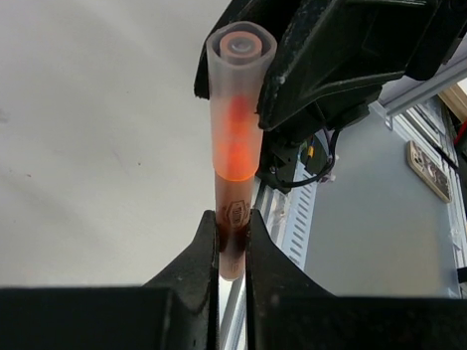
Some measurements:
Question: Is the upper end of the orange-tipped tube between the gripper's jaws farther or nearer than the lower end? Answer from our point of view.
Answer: nearer

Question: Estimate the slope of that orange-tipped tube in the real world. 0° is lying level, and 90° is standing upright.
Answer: 52 deg

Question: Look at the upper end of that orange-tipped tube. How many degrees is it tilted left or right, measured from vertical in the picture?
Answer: right by 2 deg

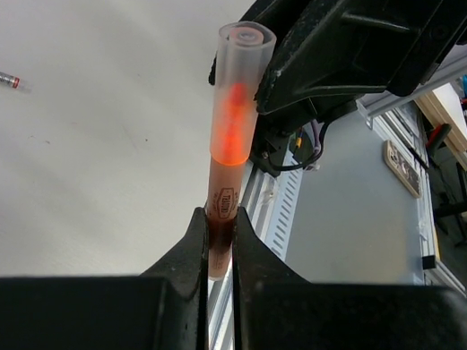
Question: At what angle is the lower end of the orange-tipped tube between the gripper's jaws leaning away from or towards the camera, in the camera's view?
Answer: away from the camera by 44 deg

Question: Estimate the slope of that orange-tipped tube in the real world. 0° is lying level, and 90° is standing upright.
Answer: 49 deg

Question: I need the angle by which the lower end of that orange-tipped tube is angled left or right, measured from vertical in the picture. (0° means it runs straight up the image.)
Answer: left by 7 deg

